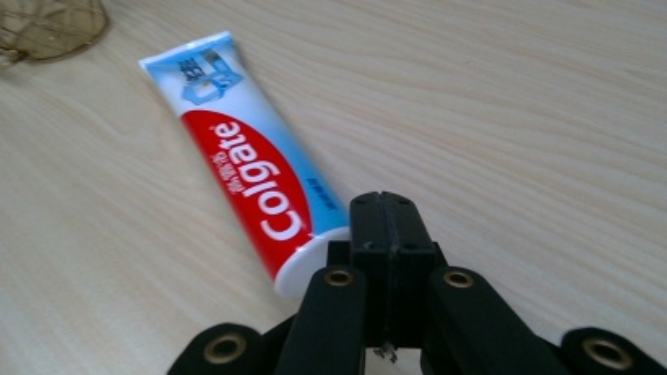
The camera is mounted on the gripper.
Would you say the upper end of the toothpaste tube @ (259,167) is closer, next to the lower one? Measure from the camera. no
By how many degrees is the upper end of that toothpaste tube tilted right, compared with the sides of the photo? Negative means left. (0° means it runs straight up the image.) -31
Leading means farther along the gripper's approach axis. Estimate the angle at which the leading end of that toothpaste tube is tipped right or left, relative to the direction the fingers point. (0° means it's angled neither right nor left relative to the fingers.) left by 34°
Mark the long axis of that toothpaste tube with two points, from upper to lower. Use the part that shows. (183,40) and (327,278)
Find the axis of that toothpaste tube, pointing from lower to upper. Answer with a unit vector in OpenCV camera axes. [-0.49, -0.64, 0.59]
